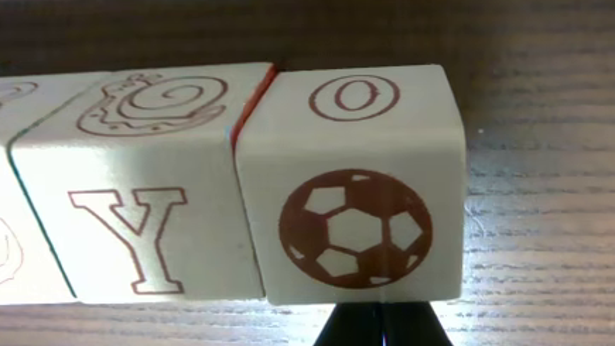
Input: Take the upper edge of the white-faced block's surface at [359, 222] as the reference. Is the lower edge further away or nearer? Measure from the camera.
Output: Further away.
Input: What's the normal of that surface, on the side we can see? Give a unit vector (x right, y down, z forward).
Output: [-0.12, 0.52, -0.85]
